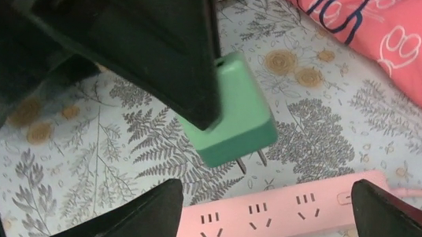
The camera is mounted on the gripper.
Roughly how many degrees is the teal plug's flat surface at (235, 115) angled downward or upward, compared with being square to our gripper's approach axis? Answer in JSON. {"direction": "up", "degrees": 29}
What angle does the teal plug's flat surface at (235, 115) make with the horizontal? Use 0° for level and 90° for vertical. 49 degrees
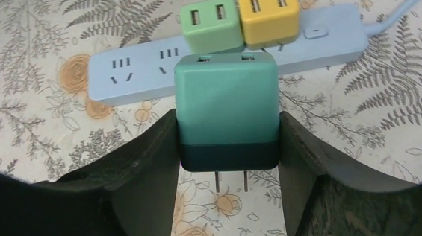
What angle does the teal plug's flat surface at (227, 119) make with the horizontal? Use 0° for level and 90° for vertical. 35 degrees
